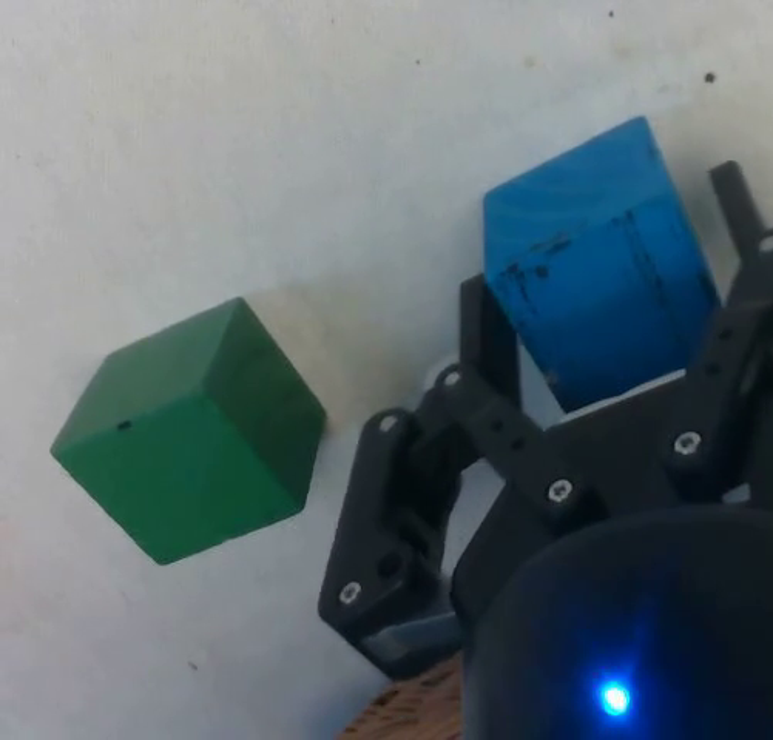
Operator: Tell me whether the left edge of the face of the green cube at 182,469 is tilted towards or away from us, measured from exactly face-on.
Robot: away
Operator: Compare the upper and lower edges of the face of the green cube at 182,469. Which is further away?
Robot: lower
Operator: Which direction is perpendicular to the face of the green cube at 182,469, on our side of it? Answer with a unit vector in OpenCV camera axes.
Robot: x=-0.08, y=0.55, z=-0.83
